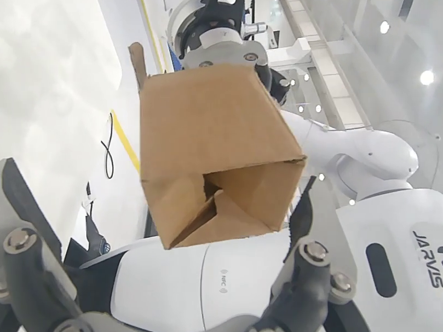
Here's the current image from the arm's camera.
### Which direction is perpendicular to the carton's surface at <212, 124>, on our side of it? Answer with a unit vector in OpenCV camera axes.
x=0.02, y=-0.63, z=-0.78

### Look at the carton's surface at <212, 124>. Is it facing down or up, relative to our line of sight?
up

